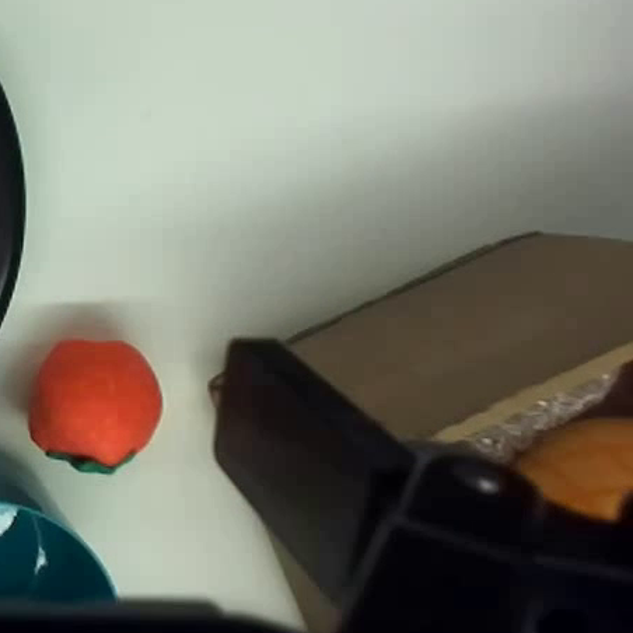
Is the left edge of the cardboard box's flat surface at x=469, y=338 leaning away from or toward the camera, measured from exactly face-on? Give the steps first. Normal (right, down, forward): [-0.28, -0.88, -0.38]
Result: away from the camera
